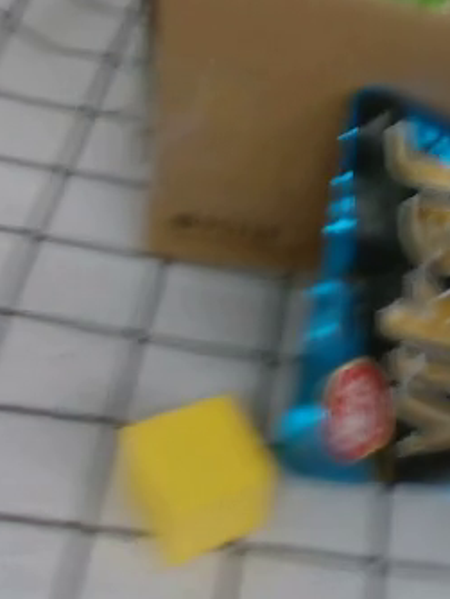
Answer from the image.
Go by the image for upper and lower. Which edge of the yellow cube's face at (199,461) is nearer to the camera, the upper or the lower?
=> lower
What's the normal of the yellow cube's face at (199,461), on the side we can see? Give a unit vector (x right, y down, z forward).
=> x=0.07, y=-0.65, z=-0.76
